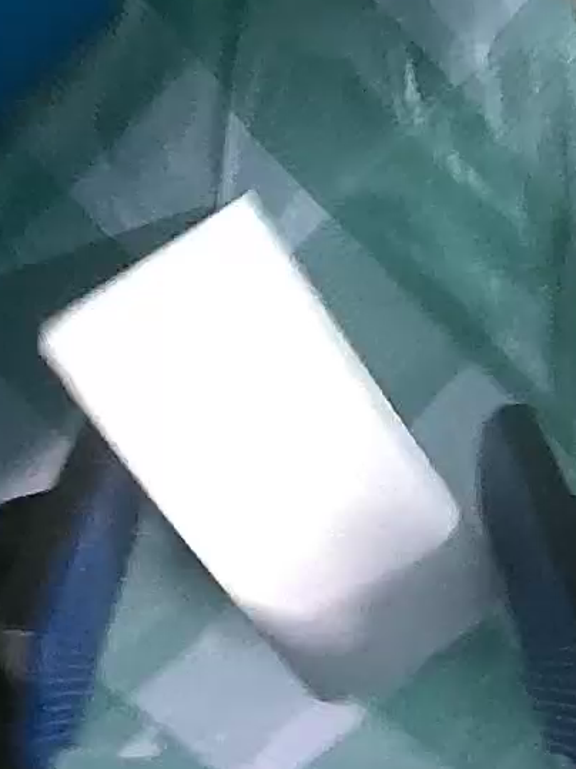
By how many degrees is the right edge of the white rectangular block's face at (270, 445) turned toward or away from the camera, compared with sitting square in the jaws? away by 5°
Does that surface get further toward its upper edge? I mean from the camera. no
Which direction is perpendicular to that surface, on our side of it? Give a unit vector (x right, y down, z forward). (0.07, 0.18, -0.98)
